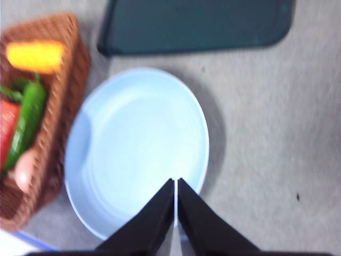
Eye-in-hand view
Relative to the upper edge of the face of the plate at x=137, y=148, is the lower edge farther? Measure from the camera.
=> Nope
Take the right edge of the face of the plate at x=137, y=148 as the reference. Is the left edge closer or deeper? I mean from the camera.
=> Deeper
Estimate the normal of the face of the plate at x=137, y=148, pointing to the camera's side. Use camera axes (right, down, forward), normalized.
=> x=-0.44, y=-0.22, z=-0.87
